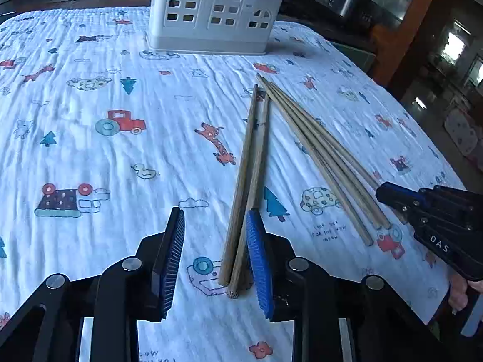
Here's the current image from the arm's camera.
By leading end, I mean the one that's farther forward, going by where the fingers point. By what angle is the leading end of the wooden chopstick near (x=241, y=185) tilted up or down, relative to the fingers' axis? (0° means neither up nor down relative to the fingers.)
30° up
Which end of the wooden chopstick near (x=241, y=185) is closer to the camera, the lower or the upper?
the lower end
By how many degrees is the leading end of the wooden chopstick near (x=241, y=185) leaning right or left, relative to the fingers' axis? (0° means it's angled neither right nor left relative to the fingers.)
13° right
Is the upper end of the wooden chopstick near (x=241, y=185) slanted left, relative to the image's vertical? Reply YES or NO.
NO
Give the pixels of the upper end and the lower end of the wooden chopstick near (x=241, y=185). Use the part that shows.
(x=255, y=84) and (x=223, y=285)
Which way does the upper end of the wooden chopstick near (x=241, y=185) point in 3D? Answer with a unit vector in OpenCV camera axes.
(0.12, -0.77, 0.63)
